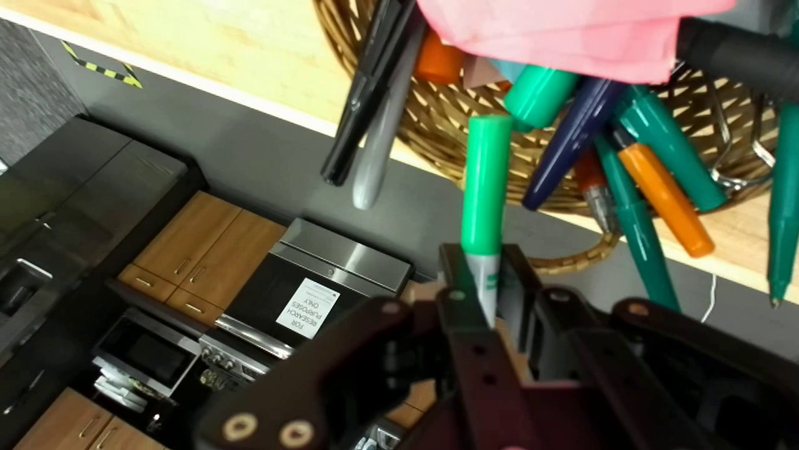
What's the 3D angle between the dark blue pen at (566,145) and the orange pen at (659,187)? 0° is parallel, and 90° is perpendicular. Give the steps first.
Ends: upper (611,76); lower (526,208)
Axis, lower to upper (right, down, forward): (0.24, -0.66, -0.71)
Other ends: upper (613,124); lower (707,254)
Other axis, lower to upper: (-0.52, -0.84, 0.15)
Result: 71°
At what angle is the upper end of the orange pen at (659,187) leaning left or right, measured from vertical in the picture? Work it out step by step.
Ends: upper (613,124); lower (707,254)
Result: Left by 36°
